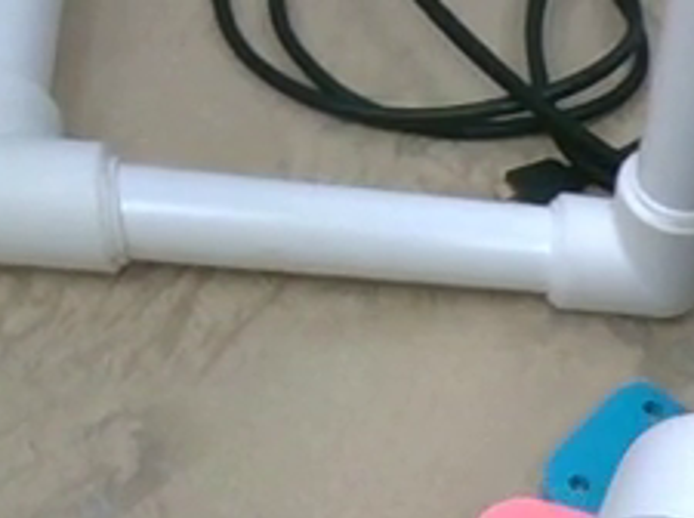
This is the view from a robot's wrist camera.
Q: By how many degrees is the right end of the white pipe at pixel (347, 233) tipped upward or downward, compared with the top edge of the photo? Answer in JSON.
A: {"direction": "down", "degrees": 5}
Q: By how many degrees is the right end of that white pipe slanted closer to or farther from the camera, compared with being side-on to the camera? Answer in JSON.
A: {"direction": "closer", "degrees": 1}
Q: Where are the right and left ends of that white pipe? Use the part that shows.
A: (553, 253) and (119, 212)
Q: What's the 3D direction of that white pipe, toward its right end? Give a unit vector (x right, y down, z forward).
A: x=1.00, y=0.03, z=-0.02
